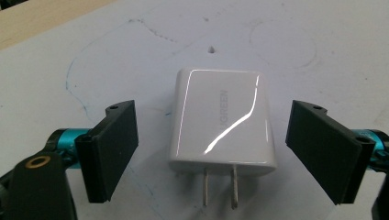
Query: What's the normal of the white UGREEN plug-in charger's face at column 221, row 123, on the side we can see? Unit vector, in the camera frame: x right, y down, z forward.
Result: [0.01, -0.40, -0.92]
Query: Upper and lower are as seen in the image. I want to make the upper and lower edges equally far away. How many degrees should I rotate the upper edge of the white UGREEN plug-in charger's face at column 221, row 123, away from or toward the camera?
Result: turn it 20° toward the camera
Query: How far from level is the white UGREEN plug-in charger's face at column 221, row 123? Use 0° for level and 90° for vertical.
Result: 4°
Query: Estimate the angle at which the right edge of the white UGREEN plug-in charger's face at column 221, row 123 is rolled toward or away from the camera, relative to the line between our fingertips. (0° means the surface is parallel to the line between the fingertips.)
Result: 0°
